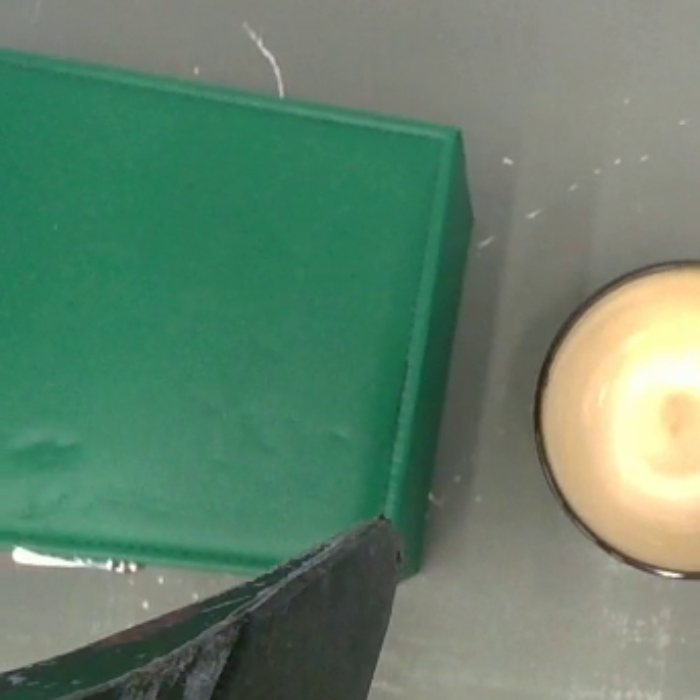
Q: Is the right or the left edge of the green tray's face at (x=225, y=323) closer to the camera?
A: the right edge
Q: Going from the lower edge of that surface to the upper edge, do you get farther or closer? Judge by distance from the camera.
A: farther
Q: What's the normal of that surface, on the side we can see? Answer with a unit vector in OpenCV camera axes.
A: [-0.19, -0.20, -0.96]
